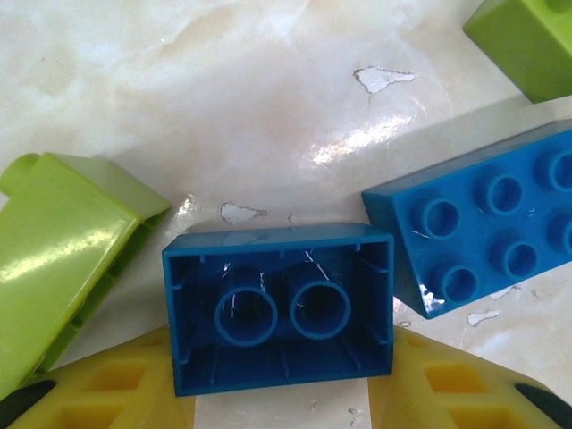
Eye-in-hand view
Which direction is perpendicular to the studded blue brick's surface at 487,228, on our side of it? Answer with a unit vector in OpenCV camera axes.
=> x=0.12, y=0.08, z=-0.99
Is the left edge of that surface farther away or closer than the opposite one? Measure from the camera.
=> Closer.
